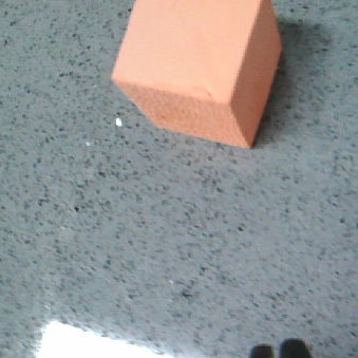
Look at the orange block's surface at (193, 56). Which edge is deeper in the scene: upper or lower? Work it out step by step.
Normal (right, down, forward): [-0.31, -0.25, -0.92]
Result: upper
